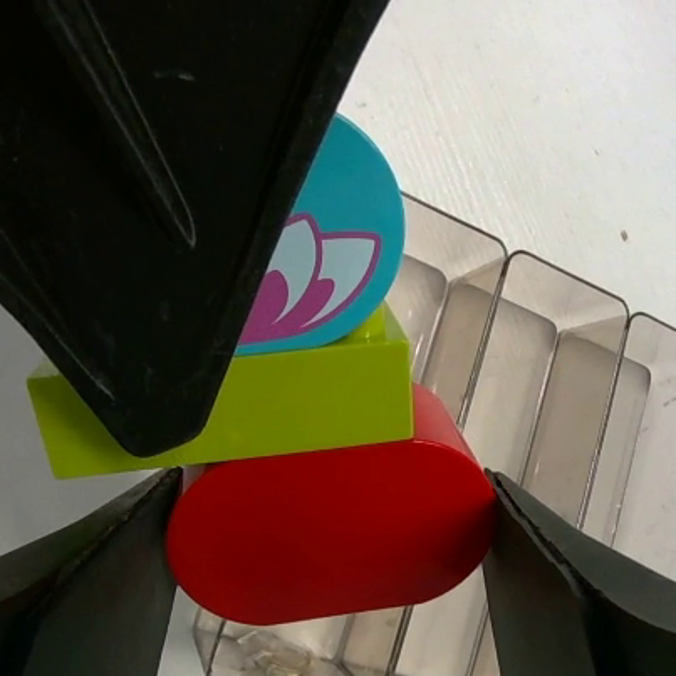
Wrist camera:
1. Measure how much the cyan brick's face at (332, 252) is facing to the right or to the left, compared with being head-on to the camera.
7 deg to the right.
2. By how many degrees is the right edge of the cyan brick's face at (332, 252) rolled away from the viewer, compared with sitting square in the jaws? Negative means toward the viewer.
9
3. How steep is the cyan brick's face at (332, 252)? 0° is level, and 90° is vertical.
29 deg.
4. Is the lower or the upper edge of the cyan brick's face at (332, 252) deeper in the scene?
The lower edge.
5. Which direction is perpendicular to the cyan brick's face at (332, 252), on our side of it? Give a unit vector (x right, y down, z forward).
[0.12, 0.32, -0.94]
